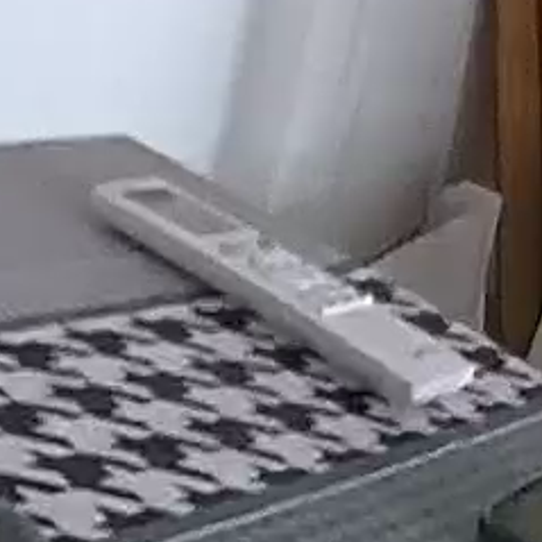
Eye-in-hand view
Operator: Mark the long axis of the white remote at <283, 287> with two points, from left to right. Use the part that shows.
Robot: <99, 176> and <462, 403>
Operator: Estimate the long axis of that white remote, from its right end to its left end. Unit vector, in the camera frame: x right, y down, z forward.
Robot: (-0.72, -0.42, 0.55)
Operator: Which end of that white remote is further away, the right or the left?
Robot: Left
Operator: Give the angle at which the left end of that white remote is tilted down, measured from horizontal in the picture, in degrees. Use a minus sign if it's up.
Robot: -32
